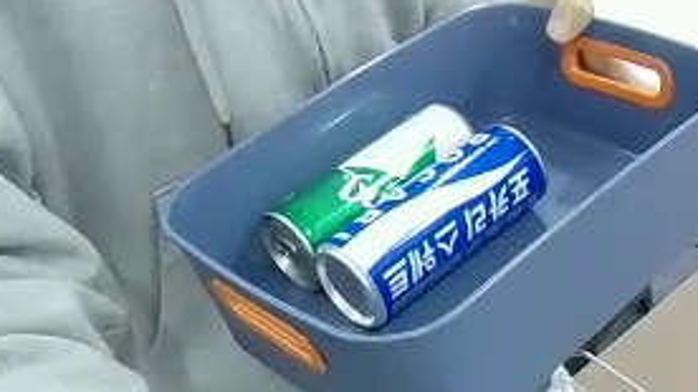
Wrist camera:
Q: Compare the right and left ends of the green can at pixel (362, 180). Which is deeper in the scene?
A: the right end
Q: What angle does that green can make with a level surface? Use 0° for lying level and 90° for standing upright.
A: 0 degrees
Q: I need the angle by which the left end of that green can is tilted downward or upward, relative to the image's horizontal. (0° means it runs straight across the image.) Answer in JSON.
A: {"direction": "down", "degrees": 36}
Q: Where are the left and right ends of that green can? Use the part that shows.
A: (266, 252) and (460, 111)
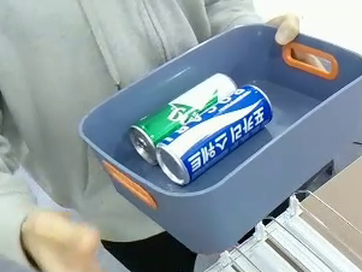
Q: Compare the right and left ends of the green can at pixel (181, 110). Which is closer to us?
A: the left end
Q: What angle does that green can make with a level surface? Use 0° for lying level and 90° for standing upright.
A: 1 degree
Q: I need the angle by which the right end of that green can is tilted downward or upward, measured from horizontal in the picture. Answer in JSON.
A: {"direction": "up", "degrees": 34}
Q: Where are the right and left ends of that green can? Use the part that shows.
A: (231, 78) and (132, 145)
